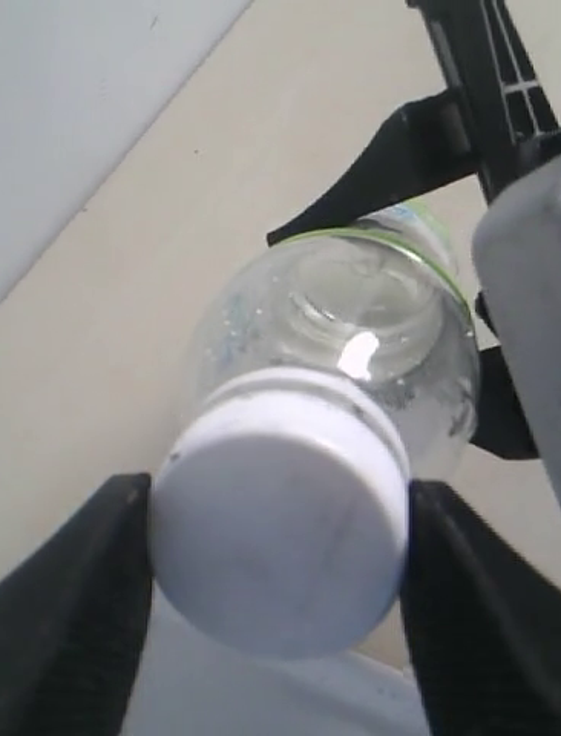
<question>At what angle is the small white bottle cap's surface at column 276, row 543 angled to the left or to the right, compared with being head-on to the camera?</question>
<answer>8° left</answer>
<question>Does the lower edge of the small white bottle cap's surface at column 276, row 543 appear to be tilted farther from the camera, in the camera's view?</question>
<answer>Yes</answer>
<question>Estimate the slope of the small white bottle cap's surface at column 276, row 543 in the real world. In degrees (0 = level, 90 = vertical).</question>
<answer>33°</answer>
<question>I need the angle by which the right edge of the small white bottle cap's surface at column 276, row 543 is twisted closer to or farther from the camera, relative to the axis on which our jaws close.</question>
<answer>7° closer</answer>
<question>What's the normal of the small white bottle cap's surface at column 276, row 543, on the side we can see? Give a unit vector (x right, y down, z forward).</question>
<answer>[-0.11, 0.29, -0.95]</answer>
